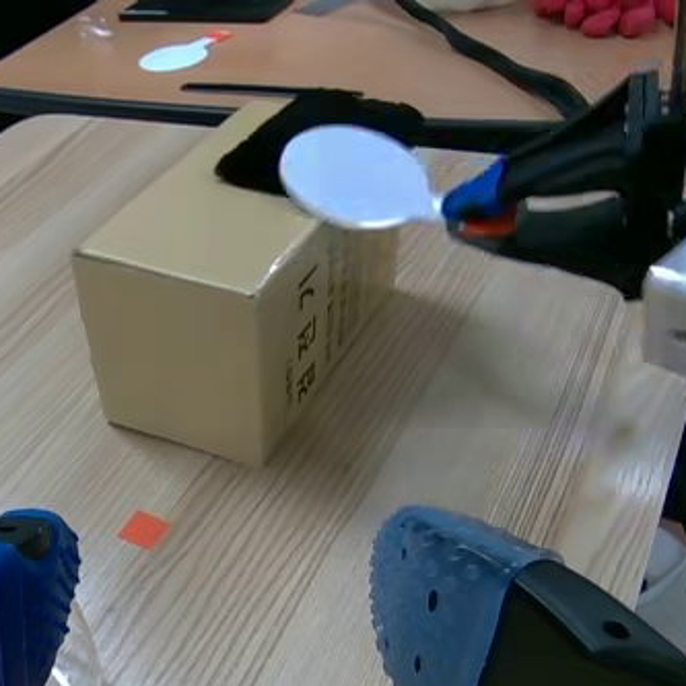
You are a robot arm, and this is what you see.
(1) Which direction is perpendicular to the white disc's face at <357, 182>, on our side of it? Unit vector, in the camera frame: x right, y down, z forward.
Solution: x=0.26, y=-0.62, z=-0.74
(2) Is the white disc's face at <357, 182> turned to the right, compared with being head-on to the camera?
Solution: yes
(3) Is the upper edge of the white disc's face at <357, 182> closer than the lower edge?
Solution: no
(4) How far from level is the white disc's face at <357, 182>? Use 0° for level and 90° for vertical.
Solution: 20 deg
